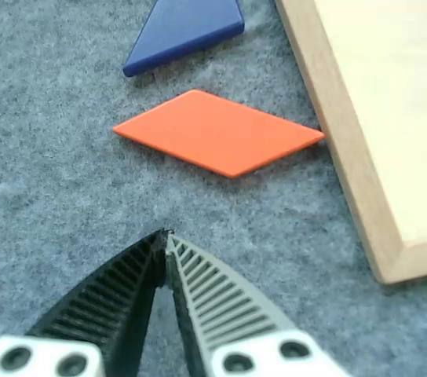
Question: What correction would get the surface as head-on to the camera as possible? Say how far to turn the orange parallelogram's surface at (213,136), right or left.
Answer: Turn it right by 4°

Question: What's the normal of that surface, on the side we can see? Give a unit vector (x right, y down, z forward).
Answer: [-0.07, -0.04, -1.00]

